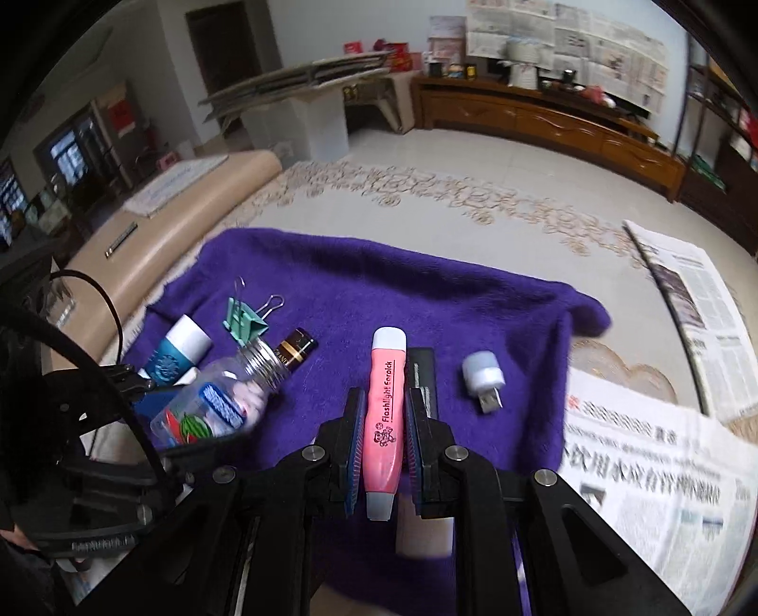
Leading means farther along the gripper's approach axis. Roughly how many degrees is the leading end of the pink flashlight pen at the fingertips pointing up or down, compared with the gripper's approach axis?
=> up by 42 deg
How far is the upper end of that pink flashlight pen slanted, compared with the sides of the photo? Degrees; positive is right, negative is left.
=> 3
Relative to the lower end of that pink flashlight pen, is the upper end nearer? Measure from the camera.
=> no
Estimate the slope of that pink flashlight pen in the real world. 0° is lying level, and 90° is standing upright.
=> 3 deg
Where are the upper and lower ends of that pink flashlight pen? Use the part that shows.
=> (390,327) and (378,520)
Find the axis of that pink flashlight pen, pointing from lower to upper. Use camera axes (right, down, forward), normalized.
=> (0.07, -0.80, 0.59)
